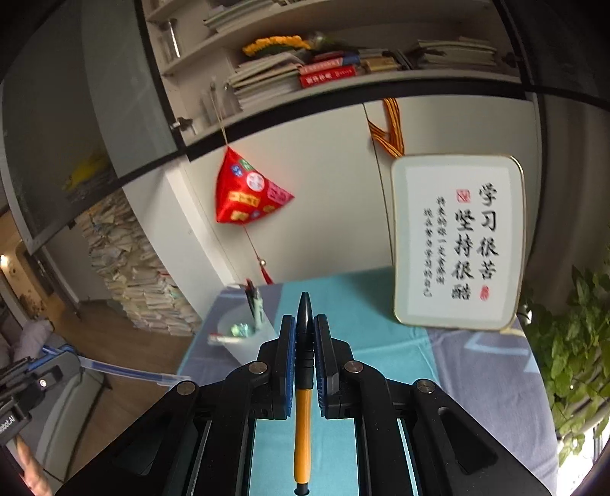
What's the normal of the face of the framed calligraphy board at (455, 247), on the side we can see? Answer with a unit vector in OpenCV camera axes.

[-0.51, 0.16, -0.84]

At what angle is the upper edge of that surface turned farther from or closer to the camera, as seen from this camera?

9° closer to the camera.

